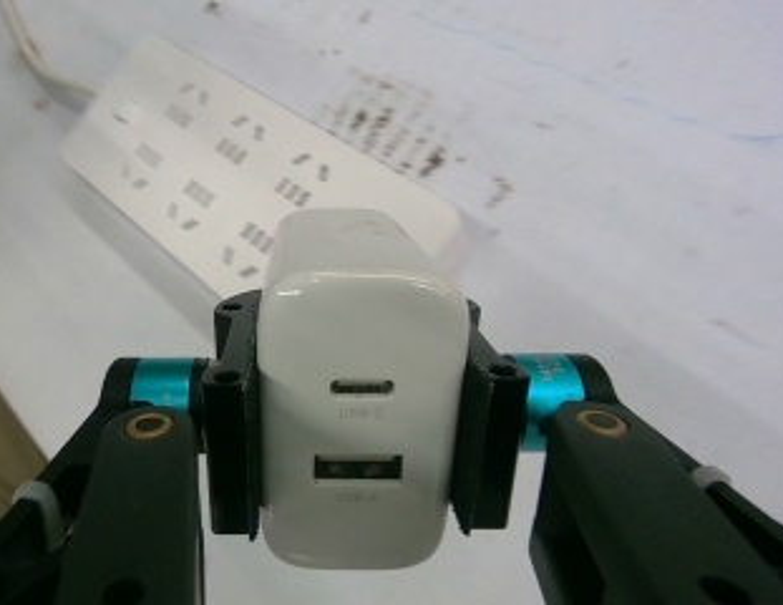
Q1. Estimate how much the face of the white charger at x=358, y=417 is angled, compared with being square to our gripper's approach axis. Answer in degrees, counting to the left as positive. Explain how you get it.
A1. Normal (right, down, forward): (0.17, 0.29, -0.94)
Fingers: (-0.19, -0.31, 0.93)
Result: 1

